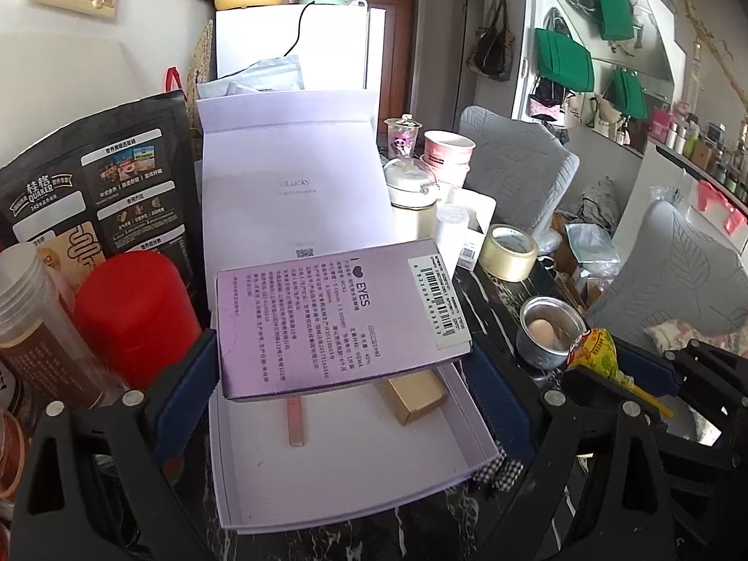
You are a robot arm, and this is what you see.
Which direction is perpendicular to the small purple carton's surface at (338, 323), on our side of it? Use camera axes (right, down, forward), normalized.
[0.10, -0.40, -0.91]
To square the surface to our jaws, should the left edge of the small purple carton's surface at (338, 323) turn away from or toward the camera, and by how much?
0°.
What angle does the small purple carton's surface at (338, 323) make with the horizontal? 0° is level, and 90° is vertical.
23°.
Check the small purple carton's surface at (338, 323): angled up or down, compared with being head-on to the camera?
Up.
